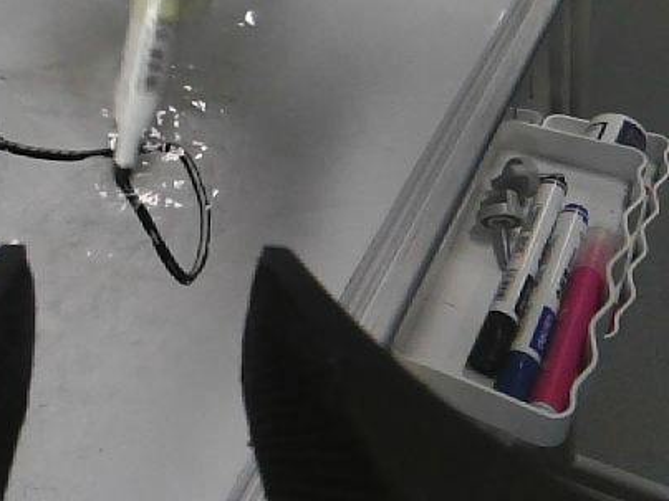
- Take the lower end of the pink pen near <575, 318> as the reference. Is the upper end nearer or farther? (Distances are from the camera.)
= farther
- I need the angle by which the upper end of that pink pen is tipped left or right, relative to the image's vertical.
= 17 degrees right
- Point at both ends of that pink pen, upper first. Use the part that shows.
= <604, 229> and <547, 410>
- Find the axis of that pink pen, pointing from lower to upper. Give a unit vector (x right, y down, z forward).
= [0.42, -0.66, 0.62]
